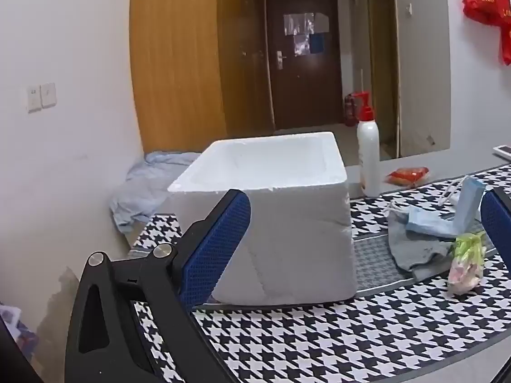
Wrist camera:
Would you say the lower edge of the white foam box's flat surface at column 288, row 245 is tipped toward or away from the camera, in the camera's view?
away
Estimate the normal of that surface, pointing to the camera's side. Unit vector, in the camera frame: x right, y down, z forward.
x=-0.13, y=0.46, z=-0.88
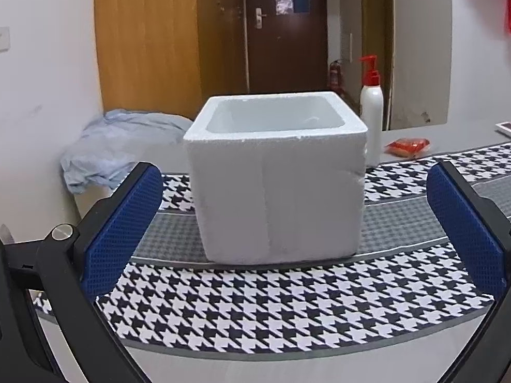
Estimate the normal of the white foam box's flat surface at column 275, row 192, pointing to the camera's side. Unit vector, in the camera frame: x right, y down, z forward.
x=-0.02, y=0.51, z=-0.86
